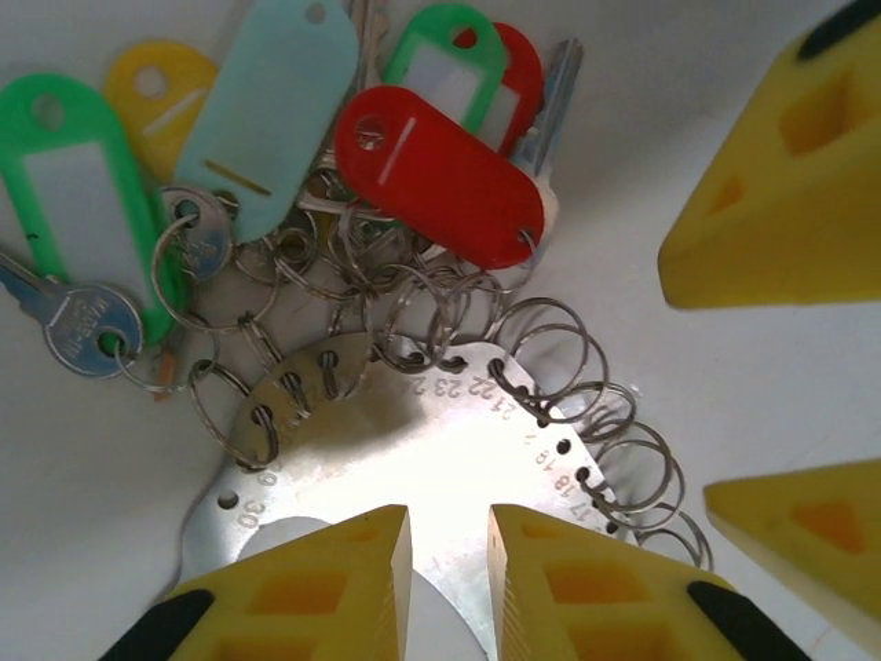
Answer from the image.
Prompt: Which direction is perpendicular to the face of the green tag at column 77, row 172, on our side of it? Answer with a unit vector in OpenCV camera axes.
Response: [0.16, 0.18, -0.97]

